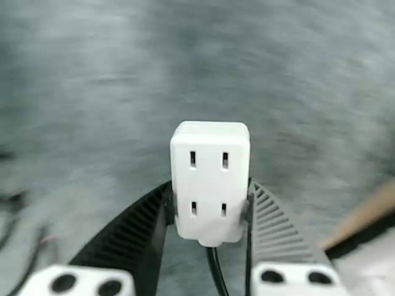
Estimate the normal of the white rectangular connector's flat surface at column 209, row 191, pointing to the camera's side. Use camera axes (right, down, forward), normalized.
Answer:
(-0.10, 0.47, -0.88)
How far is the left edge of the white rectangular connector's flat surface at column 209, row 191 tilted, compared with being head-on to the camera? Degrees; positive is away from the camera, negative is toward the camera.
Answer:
5
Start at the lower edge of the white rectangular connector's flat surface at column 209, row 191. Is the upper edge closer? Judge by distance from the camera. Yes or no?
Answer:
yes
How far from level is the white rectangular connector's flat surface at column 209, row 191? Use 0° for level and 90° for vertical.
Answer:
9 degrees
